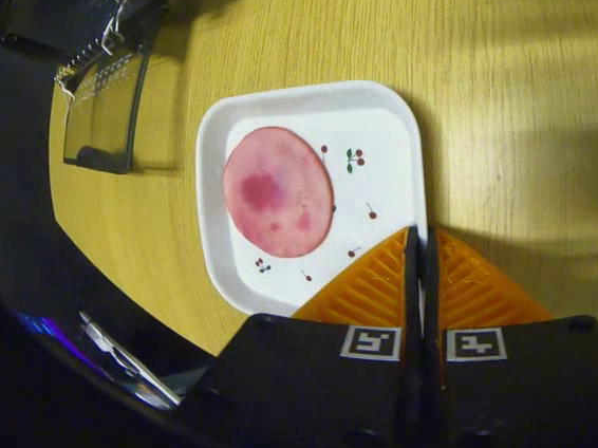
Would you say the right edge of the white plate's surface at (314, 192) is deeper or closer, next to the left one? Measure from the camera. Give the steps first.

Normal (right, down, forward): (-0.55, 0.19, -0.81)
Result: Closer

